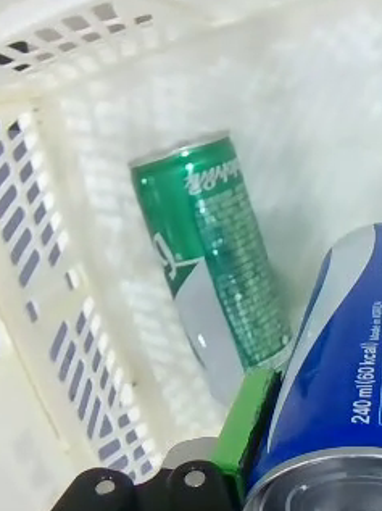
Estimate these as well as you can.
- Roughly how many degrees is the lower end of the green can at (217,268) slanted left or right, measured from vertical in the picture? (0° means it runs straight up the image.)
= right by 18 degrees
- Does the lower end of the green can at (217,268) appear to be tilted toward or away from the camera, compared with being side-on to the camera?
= away
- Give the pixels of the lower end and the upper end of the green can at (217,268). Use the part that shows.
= (259,391) and (178,143)
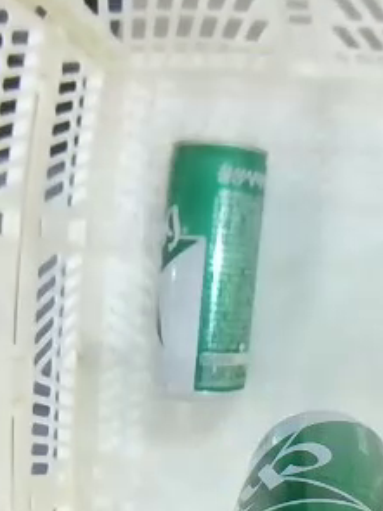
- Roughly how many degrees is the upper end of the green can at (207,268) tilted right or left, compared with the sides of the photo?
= right by 2 degrees
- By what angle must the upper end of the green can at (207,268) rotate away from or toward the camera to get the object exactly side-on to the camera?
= turn it away from the camera by 1 degree
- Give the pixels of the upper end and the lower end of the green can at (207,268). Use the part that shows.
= (213,143) and (203,393)
